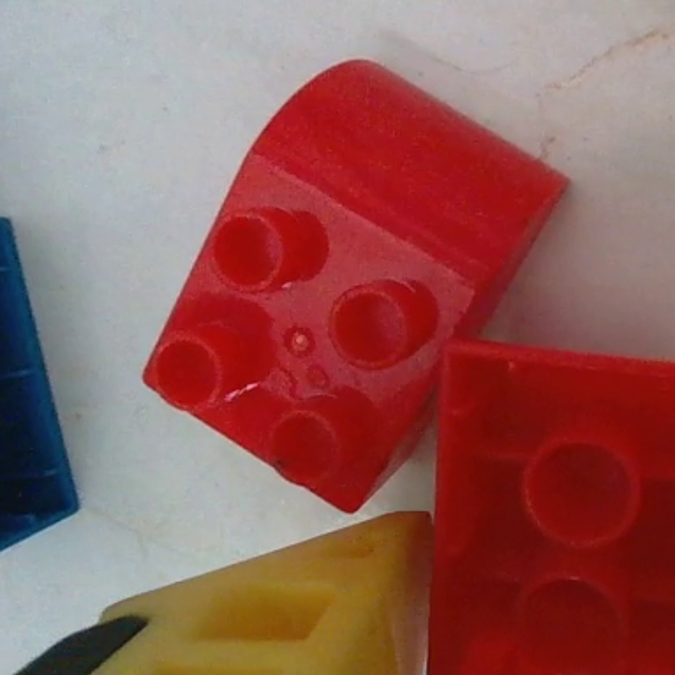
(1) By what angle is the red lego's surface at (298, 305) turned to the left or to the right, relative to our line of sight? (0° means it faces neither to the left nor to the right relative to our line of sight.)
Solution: left by 28°
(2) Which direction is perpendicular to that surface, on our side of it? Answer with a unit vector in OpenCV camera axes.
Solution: x=-0.41, y=0.15, z=-0.90
